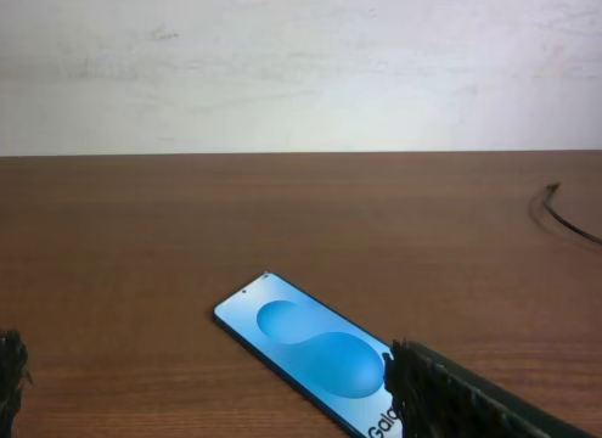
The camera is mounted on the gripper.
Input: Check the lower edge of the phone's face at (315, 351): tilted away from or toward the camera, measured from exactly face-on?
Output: toward
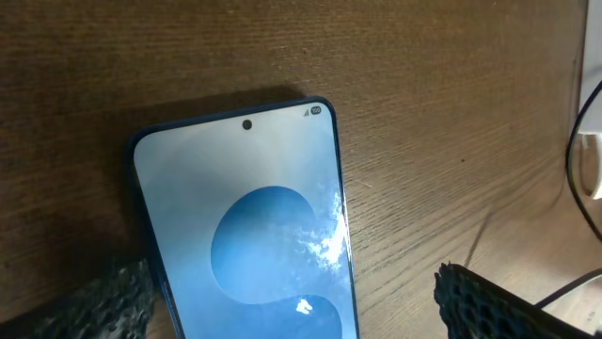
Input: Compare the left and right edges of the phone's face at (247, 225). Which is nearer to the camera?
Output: left
